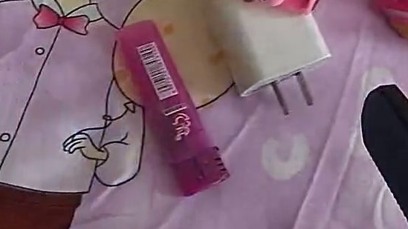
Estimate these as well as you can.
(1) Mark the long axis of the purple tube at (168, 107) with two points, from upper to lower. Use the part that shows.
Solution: (131, 24) and (206, 189)
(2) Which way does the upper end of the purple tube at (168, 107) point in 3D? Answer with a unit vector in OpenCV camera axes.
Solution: (-0.42, -0.89, 0.18)
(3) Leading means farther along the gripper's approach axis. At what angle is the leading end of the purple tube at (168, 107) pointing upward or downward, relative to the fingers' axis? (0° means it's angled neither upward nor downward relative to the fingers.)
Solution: 42 degrees upward
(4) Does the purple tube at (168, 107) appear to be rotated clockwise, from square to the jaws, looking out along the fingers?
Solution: nope
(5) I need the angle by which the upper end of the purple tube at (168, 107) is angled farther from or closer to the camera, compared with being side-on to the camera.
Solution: 14 degrees farther from the camera
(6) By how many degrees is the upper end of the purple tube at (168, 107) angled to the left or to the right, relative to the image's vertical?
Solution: 24 degrees to the left
